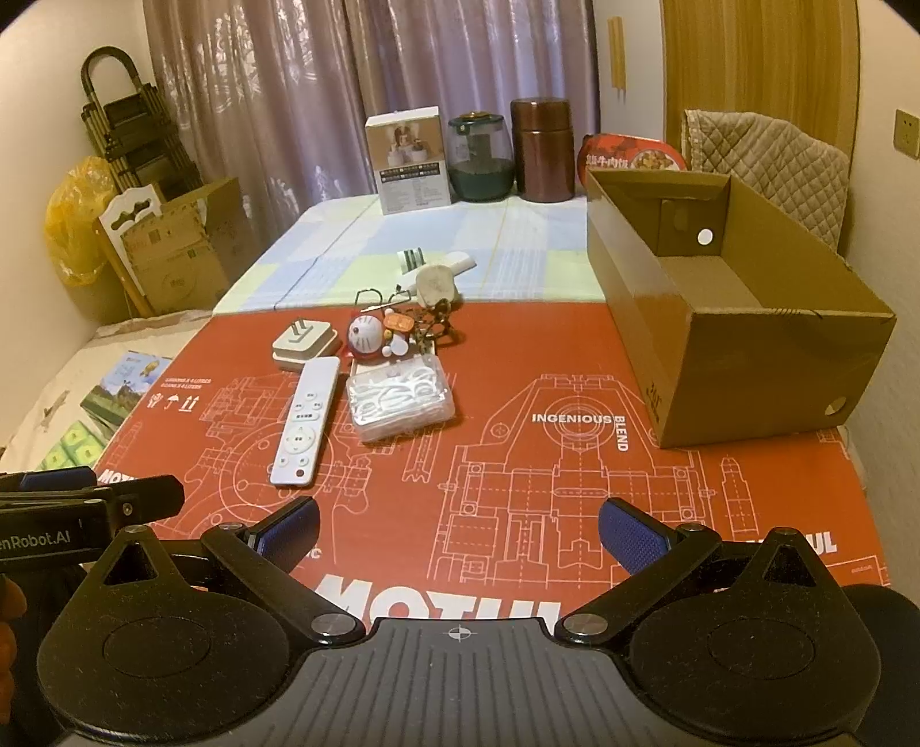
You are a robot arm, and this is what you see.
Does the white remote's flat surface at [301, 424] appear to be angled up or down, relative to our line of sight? Up.
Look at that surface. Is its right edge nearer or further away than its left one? Nearer.
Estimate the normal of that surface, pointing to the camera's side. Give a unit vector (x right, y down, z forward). [-0.10, -0.68, -0.73]
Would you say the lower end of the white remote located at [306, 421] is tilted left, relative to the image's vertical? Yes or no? Yes.
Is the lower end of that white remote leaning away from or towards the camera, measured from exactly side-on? Towards.
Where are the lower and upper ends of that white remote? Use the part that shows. [290, 489] and [325, 352]
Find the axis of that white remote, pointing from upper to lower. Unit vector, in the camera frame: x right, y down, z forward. [0.01, 0.73, -0.68]
